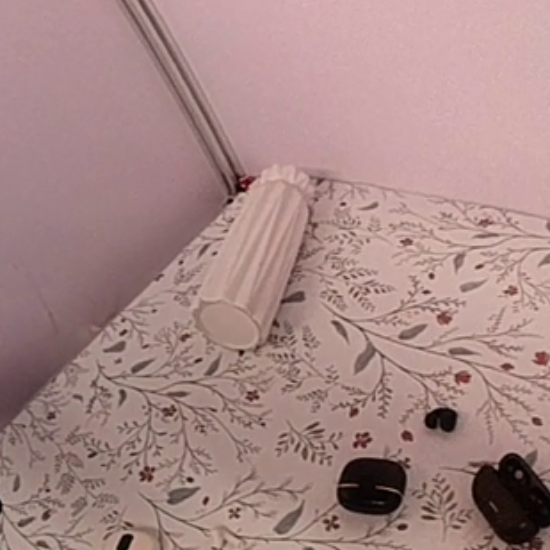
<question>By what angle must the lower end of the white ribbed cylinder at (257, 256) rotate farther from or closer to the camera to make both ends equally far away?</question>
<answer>turn it farther from the camera by 44°</answer>
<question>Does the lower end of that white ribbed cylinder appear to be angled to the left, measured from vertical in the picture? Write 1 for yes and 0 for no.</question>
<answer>1</answer>
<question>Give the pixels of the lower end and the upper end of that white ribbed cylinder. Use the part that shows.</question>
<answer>(219, 343) and (294, 167)</answer>
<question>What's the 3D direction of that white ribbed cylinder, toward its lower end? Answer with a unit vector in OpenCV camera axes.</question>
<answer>x=-0.28, y=0.69, z=-0.67</answer>
